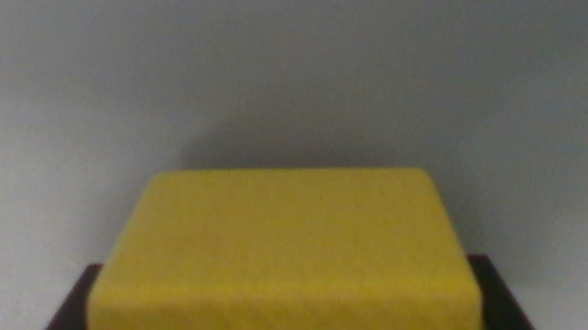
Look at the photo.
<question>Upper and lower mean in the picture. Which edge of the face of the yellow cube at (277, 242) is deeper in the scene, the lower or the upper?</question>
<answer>The upper edge</answer>
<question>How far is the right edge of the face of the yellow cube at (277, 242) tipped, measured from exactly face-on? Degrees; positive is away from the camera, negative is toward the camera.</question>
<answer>-1</answer>
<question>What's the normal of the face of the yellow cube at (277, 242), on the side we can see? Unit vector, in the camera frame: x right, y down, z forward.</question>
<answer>x=0.00, y=-0.92, z=-0.39</answer>
